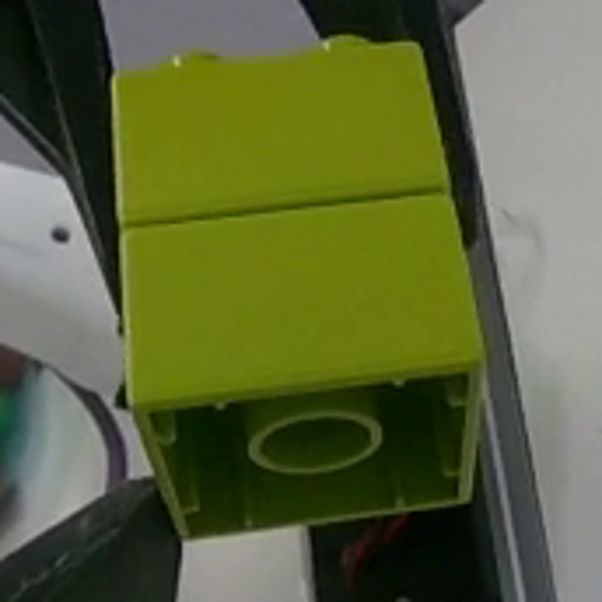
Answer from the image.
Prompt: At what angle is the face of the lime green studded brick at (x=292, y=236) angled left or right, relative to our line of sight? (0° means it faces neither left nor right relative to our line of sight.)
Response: Left by 6°.

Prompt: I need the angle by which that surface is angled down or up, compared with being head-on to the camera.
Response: Up by 35°.

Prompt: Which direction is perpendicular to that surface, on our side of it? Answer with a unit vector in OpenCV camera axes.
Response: x=-0.08, y=-0.53, z=-0.84

